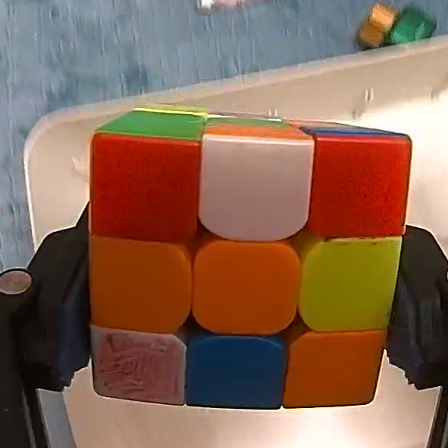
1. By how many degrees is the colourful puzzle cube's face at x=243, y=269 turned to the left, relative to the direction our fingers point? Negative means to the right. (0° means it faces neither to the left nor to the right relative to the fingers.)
-2
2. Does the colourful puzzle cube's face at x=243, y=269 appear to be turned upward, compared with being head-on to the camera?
nope
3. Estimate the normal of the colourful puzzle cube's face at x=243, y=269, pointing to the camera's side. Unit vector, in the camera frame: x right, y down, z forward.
(0.03, 0.29, -0.96)
